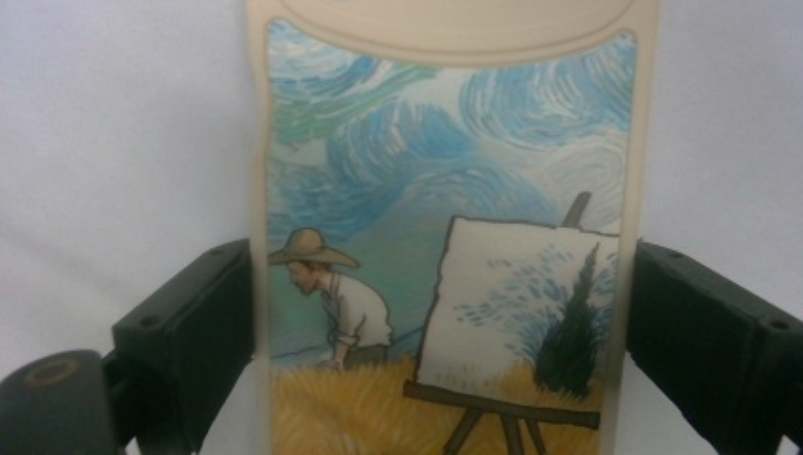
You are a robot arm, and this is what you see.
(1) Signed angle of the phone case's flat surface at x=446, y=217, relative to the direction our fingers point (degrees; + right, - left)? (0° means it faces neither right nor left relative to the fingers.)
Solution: -1
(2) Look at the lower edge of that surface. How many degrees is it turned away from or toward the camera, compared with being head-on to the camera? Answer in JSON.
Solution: {"direction": "away", "degrees": 4}
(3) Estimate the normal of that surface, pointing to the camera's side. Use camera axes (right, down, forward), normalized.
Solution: (-0.01, 0.09, -1.00)
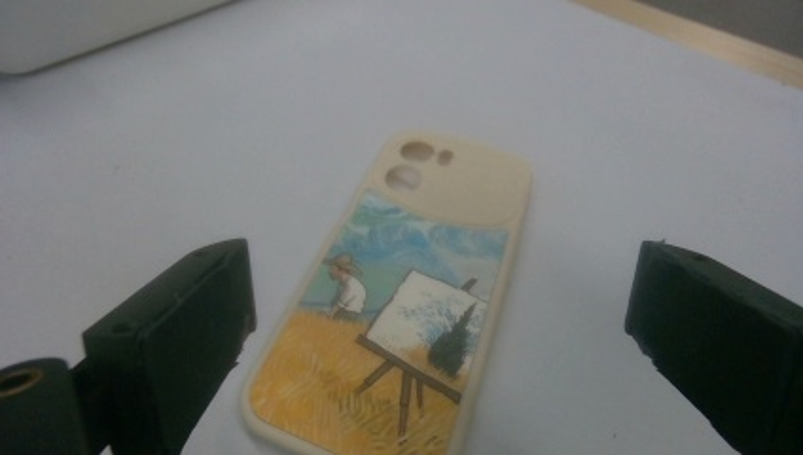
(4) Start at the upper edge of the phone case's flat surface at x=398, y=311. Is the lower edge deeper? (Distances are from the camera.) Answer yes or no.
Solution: no
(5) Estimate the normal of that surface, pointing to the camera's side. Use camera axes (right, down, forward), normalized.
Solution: (0.02, -0.61, -0.79)
